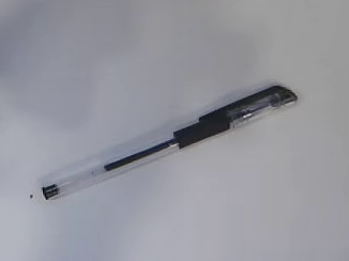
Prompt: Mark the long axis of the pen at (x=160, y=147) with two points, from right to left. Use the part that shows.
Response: (x=294, y=90) and (x=44, y=196)

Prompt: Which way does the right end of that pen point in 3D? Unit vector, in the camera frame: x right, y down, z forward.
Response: (0.92, -0.38, 0.11)

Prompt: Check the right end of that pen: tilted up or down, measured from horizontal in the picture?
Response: Up.

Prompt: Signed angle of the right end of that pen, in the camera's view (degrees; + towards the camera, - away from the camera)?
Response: -5

